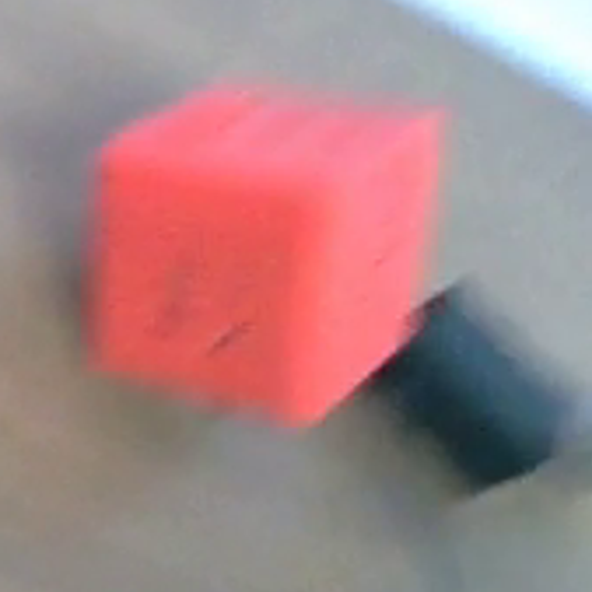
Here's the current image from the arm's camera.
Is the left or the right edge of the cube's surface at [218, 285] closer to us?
right
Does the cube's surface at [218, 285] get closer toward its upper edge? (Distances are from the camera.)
yep
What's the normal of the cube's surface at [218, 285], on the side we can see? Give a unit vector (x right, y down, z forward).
x=-0.42, y=0.32, z=-0.85
